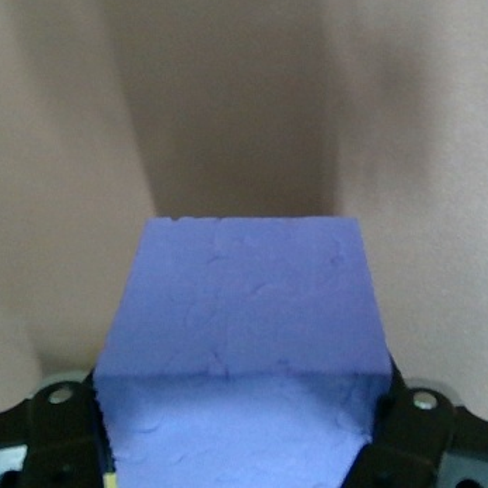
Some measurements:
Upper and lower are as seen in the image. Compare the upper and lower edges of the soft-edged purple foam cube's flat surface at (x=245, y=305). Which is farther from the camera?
upper
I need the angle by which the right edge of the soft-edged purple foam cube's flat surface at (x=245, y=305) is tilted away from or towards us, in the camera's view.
4° away
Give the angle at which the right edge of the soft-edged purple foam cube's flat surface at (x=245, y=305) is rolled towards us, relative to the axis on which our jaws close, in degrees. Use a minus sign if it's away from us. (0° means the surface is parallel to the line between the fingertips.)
-6
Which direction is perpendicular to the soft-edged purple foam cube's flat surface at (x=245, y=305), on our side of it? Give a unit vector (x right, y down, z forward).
(0.05, -0.80, -0.59)
